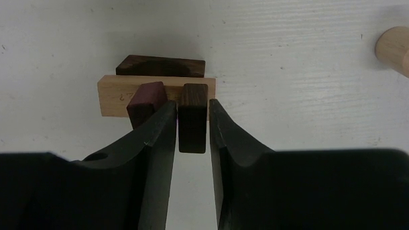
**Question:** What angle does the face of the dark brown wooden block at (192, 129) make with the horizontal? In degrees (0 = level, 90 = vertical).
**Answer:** 2 deg

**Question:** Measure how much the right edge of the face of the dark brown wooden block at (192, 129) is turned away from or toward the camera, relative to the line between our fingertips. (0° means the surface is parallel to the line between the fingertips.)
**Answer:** toward by 1 deg

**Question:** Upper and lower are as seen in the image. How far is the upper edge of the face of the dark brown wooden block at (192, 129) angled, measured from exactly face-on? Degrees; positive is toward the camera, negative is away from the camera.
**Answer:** 32

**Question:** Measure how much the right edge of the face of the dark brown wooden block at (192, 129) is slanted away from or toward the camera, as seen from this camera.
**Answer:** toward by 4 deg

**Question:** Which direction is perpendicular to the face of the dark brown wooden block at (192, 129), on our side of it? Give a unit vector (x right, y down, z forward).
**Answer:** x=-0.01, y=0.49, z=-0.87

